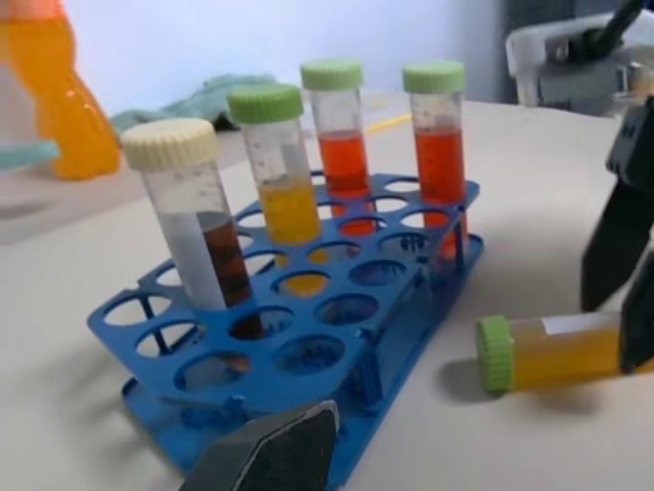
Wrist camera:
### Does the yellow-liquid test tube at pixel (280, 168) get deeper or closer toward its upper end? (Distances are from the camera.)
closer

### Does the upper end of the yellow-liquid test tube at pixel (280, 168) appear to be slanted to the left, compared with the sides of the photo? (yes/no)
yes

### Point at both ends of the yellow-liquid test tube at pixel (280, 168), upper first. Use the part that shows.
(259, 84) and (300, 245)

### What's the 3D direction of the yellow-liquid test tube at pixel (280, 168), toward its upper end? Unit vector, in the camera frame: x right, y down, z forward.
x=-0.18, y=-0.88, z=-0.44

